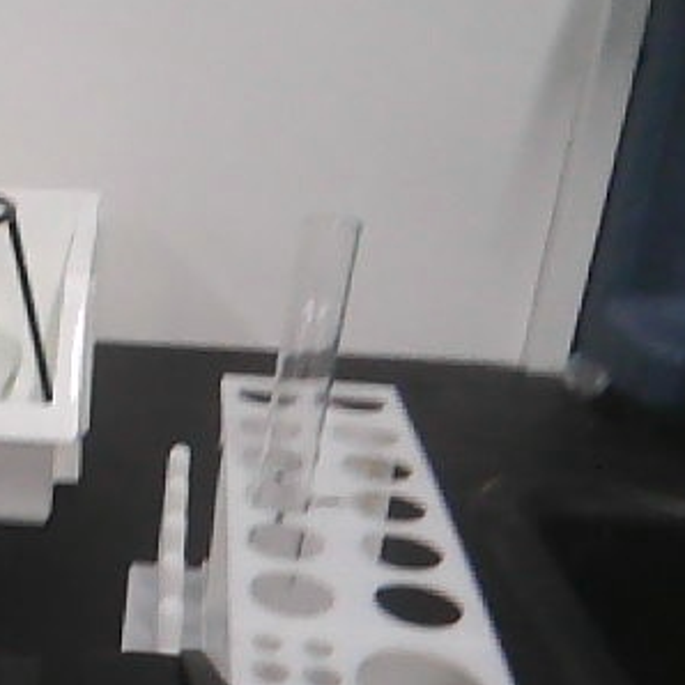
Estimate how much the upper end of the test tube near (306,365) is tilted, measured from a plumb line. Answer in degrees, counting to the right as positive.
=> 4
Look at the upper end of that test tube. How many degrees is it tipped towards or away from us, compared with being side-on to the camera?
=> 24° towards
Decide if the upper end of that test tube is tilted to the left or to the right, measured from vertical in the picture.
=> right
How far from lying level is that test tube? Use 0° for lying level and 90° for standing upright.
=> 85°
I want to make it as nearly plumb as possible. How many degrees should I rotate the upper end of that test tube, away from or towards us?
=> turn it 4° away from us
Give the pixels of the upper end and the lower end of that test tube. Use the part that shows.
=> (337,214) and (277,512)
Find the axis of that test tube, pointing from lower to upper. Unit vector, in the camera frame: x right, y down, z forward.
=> x=0.18, y=-0.91, z=-0.38
